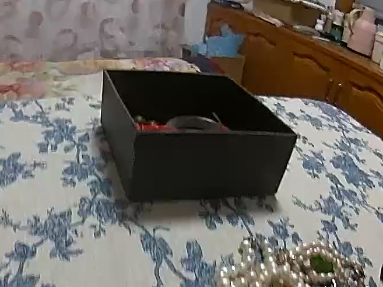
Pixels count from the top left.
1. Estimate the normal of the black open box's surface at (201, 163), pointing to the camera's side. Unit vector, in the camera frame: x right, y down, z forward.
x=0.34, y=0.50, z=-0.79
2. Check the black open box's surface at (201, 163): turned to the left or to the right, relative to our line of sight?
right
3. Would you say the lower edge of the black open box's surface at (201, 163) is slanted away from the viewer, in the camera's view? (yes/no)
yes
